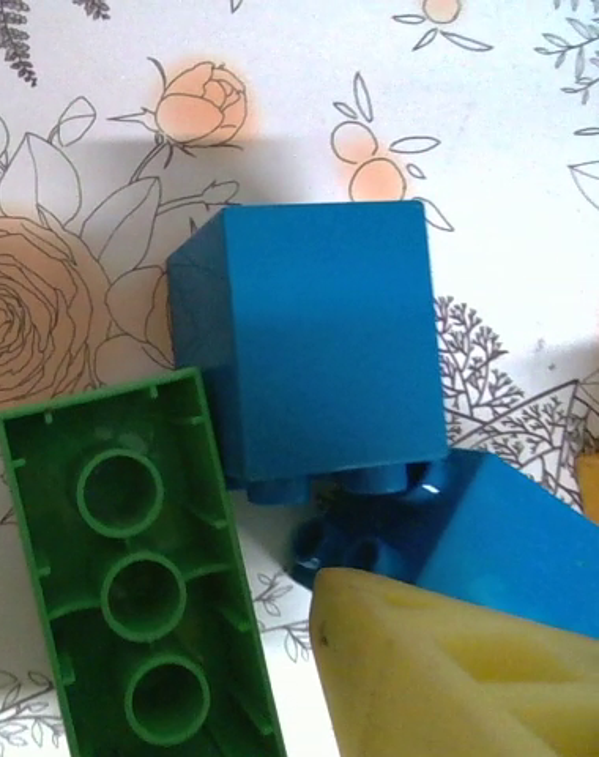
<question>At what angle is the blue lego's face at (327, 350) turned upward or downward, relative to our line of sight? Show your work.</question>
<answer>Normal (right, down, forward): (0.43, -0.04, -0.90)
Result: 5° up.</answer>
